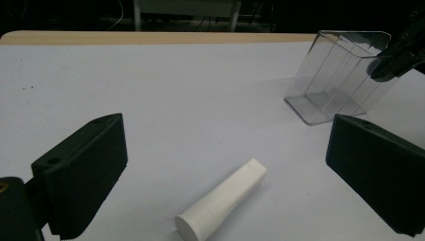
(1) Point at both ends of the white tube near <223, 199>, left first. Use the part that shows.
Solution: <181, 237> and <262, 164>
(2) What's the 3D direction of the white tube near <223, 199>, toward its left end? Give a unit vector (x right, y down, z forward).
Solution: x=-0.69, y=0.37, z=-0.62
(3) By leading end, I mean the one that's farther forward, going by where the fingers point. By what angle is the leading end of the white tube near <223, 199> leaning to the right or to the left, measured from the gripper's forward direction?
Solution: 44 deg to the right
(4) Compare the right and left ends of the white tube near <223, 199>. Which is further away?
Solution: the right end
